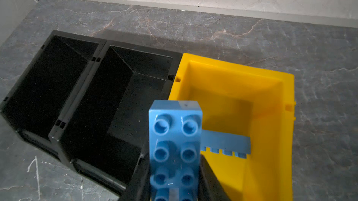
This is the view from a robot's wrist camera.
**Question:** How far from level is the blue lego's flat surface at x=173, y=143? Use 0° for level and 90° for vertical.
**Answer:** 27 degrees

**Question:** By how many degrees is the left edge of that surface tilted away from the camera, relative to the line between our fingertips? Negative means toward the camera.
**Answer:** 2

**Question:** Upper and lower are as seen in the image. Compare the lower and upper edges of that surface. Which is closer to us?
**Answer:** Upper

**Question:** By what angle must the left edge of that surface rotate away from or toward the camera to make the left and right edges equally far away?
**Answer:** Turn it toward the camera by 2 degrees

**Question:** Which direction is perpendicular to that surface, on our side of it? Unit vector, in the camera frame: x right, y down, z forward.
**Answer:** [0.00, 0.17, -0.99]

